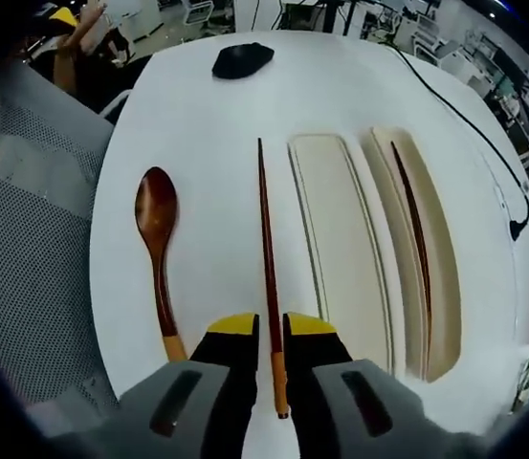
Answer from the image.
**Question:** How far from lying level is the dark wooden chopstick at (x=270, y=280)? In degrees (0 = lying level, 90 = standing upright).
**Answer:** 1 degree

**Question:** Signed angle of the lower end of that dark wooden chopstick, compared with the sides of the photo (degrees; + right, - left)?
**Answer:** 5

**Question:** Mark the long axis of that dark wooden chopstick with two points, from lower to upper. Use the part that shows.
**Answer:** (x=282, y=418) and (x=259, y=139)

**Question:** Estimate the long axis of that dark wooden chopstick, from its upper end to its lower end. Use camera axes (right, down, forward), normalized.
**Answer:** [0.08, 0.95, -0.31]

